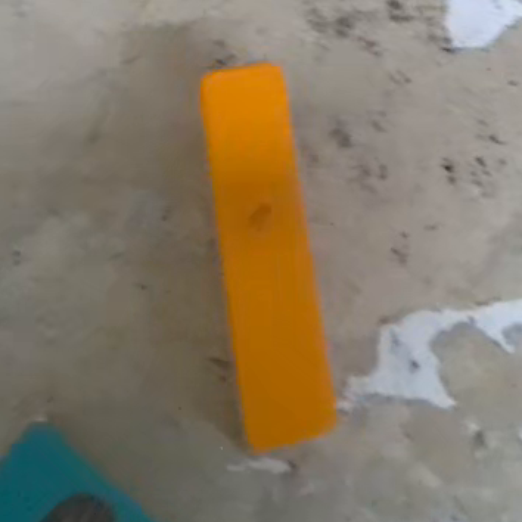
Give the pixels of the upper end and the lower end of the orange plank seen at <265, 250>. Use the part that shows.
<237, 66> and <295, 446>
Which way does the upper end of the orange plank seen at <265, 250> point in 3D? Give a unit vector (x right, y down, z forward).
x=-0.18, y=-0.97, z=0.17
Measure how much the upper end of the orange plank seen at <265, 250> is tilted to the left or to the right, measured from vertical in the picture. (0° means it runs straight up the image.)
To the left by 9 degrees
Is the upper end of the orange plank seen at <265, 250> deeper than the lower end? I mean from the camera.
Yes
